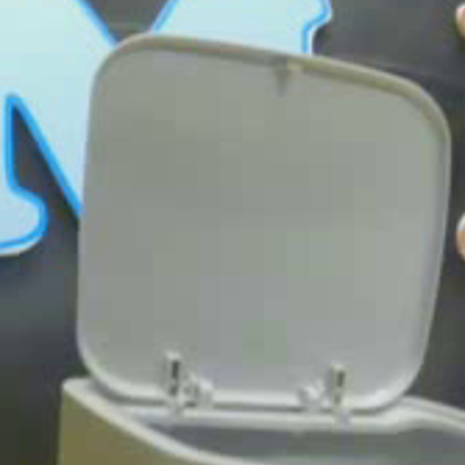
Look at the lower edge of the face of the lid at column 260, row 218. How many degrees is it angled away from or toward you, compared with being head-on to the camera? 1 deg toward.
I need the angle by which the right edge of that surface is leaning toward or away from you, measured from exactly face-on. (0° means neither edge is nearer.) 24 deg away.
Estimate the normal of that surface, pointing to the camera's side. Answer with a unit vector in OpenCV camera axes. x=0.37, y=-0.01, z=-0.93
